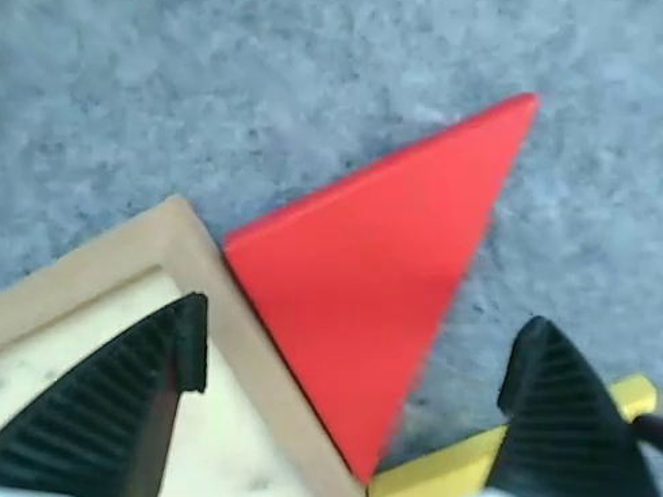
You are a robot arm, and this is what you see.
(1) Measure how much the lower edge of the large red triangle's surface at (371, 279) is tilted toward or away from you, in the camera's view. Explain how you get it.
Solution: Normal (right, down, forward): (0.00, 0.41, -0.91)
Result: 27 degrees away
